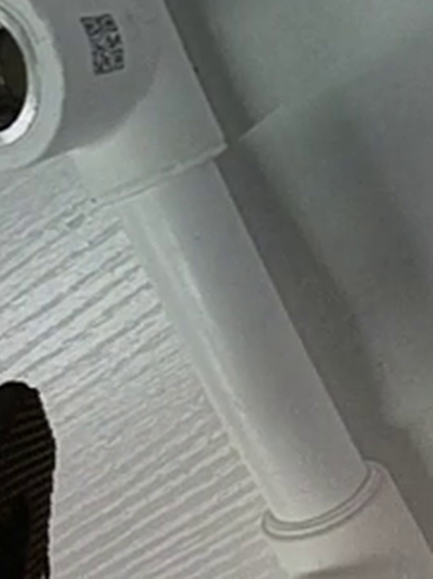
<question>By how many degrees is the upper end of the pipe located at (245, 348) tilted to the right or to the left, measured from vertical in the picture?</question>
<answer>left by 27 degrees</answer>
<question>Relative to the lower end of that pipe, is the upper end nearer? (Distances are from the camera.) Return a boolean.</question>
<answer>true</answer>
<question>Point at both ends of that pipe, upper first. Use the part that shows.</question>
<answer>(164, 183) and (333, 511)</answer>
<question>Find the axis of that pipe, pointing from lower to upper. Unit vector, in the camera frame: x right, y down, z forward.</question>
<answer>(-0.43, -0.89, -0.15)</answer>
